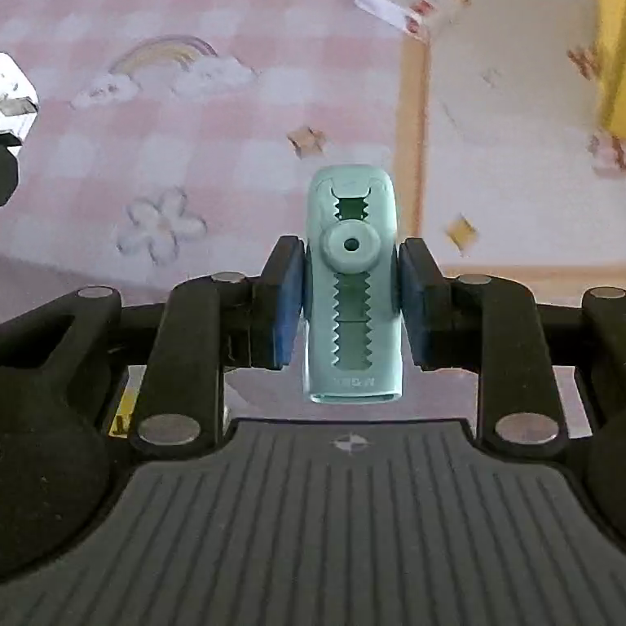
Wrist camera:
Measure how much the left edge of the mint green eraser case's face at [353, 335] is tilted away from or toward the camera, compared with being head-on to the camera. away by 1 deg
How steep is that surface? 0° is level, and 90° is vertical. 23 deg
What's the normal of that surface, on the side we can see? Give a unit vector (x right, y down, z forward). x=-0.08, y=-0.04, z=-1.00
